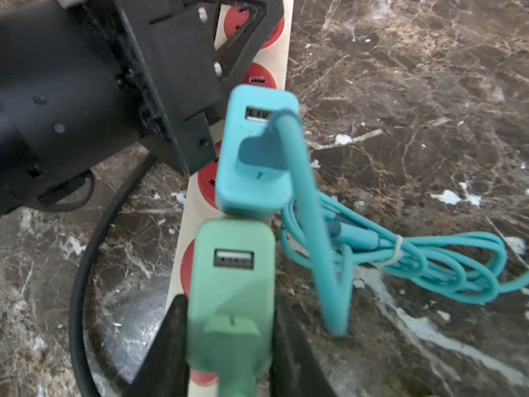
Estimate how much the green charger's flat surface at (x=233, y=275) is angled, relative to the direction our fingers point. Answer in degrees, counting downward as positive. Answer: -44
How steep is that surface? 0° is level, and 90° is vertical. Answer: 8 deg.
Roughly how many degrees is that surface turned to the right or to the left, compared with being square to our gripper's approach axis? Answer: Right by 1 deg.
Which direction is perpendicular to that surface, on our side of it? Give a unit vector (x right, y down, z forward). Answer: (0.13, -0.15, -0.98)
